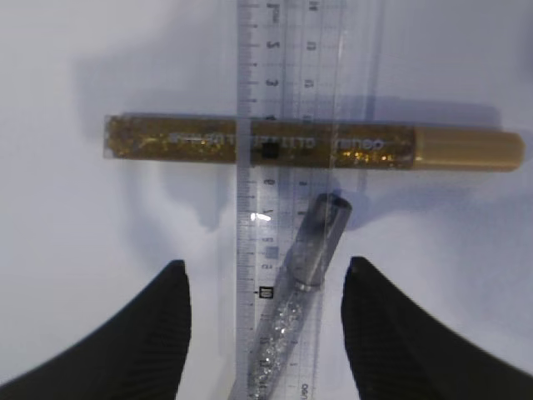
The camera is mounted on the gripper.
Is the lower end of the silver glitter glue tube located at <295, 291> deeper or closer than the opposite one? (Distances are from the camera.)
deeper
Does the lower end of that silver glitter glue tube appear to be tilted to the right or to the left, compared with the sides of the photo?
to the left
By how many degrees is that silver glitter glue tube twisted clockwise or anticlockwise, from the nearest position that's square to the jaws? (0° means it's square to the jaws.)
19 degrees clockwise
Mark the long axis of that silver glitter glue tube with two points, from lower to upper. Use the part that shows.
<251, 399> and <334, 194>
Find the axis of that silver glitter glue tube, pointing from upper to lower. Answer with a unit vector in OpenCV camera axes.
x=-0.32, y=0.89, z=0.31
